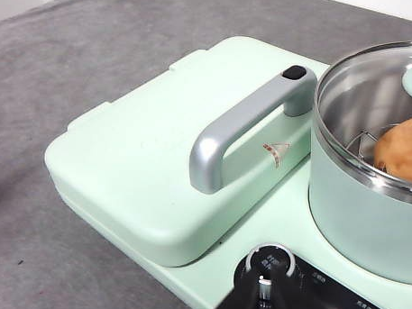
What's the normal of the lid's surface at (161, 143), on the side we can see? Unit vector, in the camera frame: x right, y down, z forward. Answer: [-0.15, -0.74, -0.66]
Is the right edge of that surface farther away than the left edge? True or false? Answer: false
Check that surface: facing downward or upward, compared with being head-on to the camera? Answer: up
